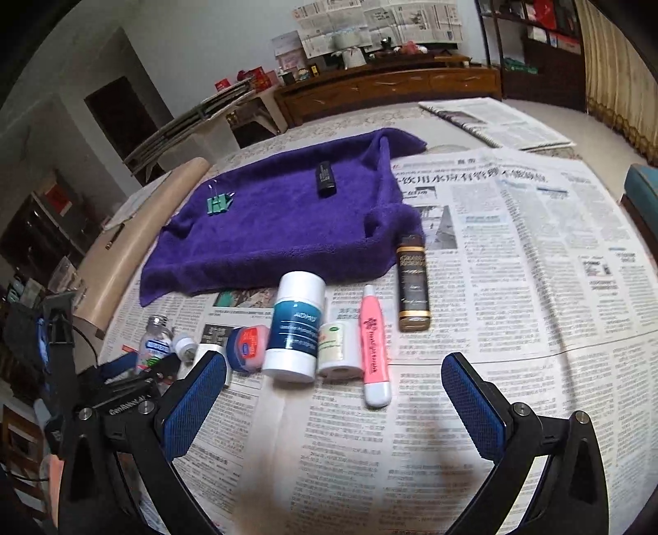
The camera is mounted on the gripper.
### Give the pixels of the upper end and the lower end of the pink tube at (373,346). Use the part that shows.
(368,284) and (378,407)

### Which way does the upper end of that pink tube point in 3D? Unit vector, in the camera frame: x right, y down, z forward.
x=0.00, y=-0.77, z=0.64

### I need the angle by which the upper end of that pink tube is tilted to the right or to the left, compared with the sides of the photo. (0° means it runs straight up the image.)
To the left by 5°

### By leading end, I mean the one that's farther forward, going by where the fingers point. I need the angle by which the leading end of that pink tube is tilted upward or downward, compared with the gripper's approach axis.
Upward by 38°

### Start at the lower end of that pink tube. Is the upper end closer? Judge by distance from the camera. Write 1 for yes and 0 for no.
0

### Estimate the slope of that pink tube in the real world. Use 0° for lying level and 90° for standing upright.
0°

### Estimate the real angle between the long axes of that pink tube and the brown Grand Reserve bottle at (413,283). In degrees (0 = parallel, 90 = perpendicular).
10°

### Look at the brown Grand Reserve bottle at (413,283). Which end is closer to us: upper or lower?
The lower end

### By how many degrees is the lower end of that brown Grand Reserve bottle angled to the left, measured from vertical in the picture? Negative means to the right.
-2

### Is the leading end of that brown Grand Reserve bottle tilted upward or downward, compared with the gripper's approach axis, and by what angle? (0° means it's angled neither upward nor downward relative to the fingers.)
Upward by 45°

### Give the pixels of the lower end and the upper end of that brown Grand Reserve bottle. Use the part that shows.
(414,331) and (410,235)

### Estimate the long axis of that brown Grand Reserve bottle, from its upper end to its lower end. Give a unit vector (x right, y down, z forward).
x=-0.14, y=0.83, z=-0.54

